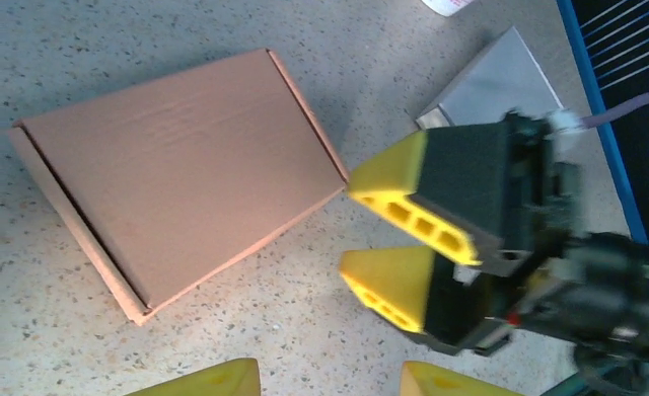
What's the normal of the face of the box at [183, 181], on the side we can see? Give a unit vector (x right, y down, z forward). [0.53, -0.27, -0.81]
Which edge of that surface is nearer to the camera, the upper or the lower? The lower edge.
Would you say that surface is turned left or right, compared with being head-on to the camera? Right.
